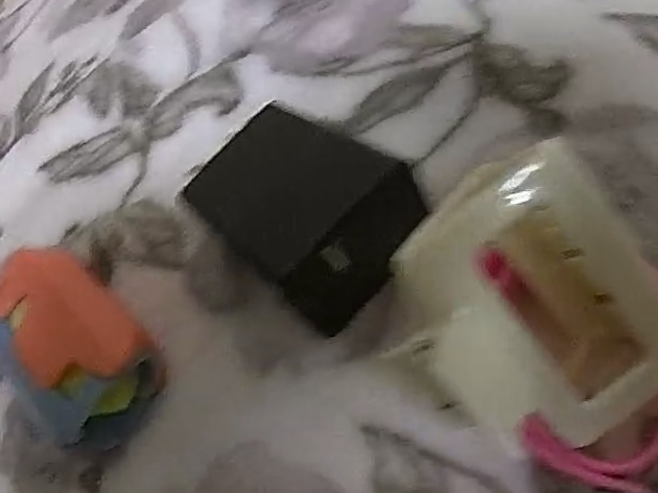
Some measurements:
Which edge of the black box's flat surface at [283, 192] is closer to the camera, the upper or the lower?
the lower edge
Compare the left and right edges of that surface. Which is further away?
the left edge
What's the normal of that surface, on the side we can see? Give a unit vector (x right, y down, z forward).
x=-0.40, y=-0.54, z=-0.74
